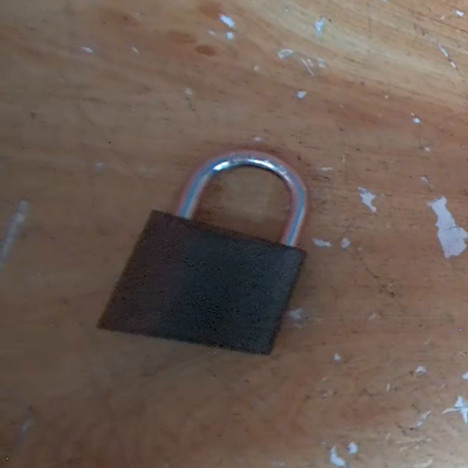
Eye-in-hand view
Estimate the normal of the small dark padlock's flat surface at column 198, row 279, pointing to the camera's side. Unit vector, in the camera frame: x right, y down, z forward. [-0.13, -0.22, -0.97]
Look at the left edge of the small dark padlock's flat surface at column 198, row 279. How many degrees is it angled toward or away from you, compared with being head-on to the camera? 10° away
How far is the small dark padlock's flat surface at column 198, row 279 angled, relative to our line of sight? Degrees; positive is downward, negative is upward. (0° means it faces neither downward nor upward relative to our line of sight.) -9
